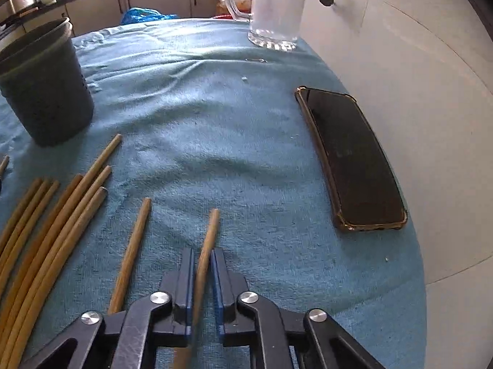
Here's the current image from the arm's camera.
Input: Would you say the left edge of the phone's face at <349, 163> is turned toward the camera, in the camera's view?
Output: Yes.
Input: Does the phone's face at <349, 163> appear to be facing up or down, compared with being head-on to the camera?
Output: Up.
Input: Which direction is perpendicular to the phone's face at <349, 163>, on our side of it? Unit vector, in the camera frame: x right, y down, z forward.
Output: (0.11, -0.51, -0.85)
